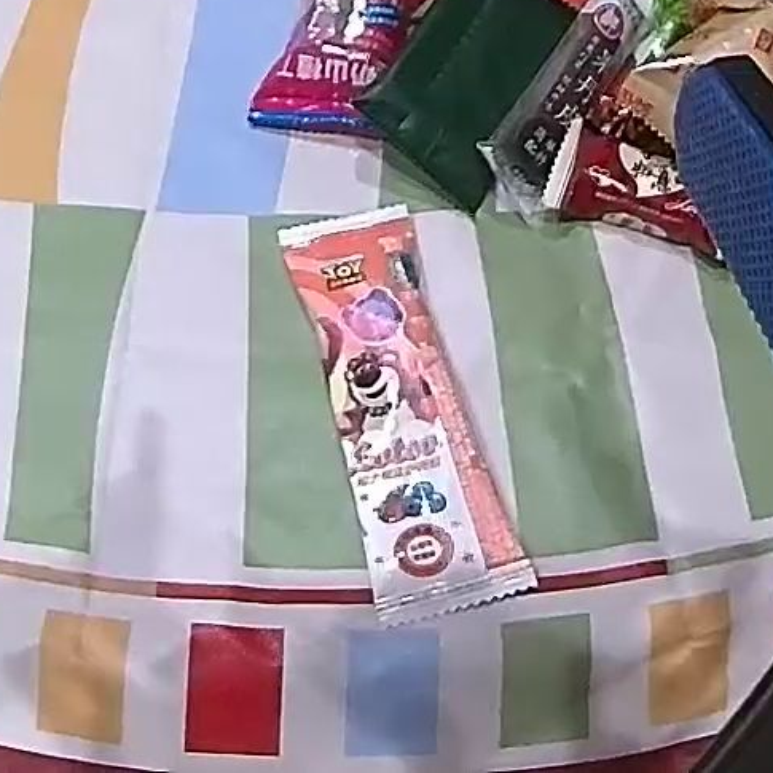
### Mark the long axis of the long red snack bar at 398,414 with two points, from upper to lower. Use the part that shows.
336,214 and 462,610

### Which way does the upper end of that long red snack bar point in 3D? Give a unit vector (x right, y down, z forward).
(-0.27, -0.89, 0.37)

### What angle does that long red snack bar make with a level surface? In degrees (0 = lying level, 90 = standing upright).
3 degrees.

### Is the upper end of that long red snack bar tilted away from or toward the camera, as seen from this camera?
Away.

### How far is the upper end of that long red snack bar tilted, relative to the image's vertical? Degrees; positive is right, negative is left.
-18

